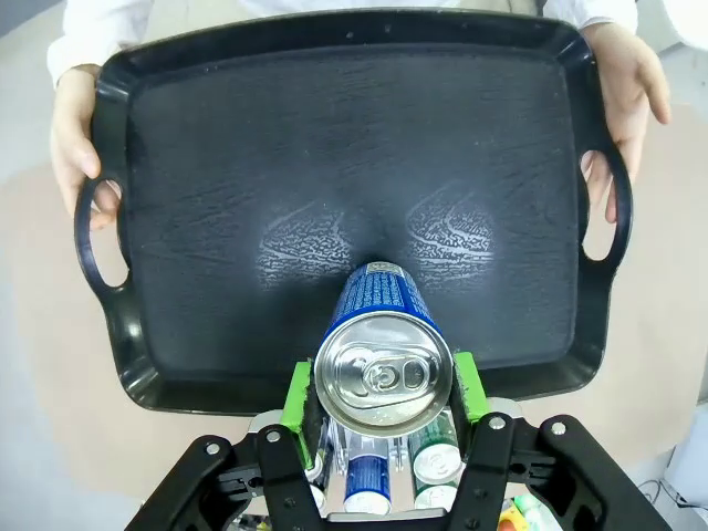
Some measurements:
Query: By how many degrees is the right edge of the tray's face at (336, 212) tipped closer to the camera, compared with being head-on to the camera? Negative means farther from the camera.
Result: 4
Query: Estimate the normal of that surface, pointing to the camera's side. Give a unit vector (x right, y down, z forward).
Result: (-0.04, 0.18, -0.98)
